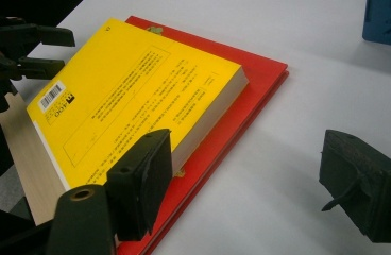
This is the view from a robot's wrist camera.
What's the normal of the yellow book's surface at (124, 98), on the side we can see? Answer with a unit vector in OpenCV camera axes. x=-0.49, y=-0.44, z=-0.75
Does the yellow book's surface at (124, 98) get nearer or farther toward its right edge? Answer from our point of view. Nearer
